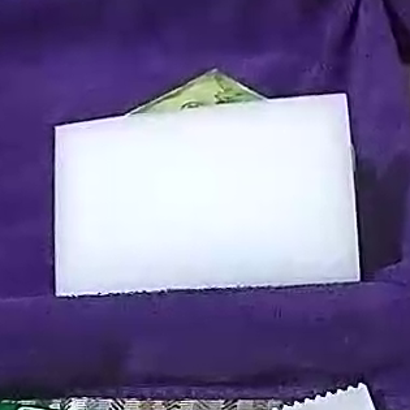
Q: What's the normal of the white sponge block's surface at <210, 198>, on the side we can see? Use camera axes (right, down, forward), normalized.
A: (-0.25, -0.23, -0.94)
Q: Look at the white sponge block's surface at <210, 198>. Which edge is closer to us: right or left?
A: Right.
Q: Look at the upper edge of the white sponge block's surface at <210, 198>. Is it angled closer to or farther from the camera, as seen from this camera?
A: Farther.
